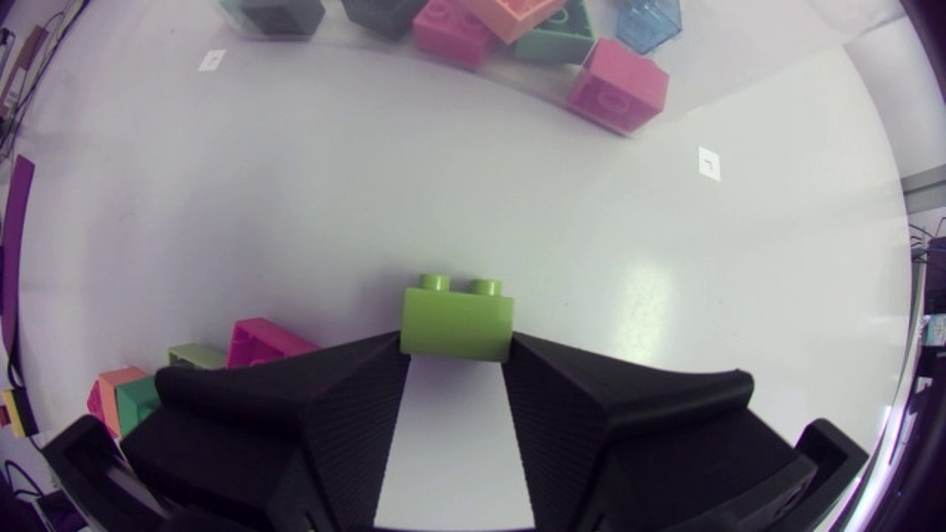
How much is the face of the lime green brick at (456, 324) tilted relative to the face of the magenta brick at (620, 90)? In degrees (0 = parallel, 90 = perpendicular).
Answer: 88°
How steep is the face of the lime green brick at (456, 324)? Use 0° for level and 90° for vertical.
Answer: 1°
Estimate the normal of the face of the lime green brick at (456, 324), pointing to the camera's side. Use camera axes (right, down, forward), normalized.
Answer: [0.04, -0.03, -1.00]
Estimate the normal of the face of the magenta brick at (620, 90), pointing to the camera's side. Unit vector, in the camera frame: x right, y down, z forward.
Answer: [-0.33, 0.94, -0.01]
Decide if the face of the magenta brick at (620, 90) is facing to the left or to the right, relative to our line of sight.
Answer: To the left
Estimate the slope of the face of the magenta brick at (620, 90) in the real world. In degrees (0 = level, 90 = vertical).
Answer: 87°
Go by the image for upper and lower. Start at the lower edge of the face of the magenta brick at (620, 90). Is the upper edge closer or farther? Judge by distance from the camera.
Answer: Closer
